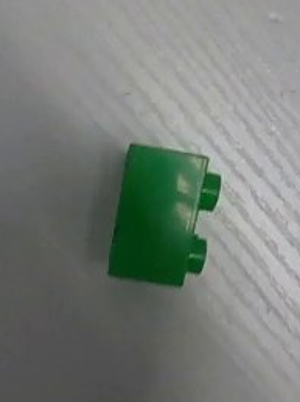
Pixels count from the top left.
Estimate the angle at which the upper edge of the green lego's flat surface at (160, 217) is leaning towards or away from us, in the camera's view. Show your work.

Normal (right, down, forward): [0.08, 0.02, -1.00]
Result: 3 deg towards.

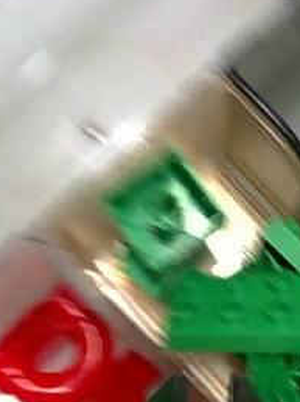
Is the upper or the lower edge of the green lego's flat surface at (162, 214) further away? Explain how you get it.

Normal (right, down, forward): [-0.02, -0.30, -0.95]
Result: Upper.

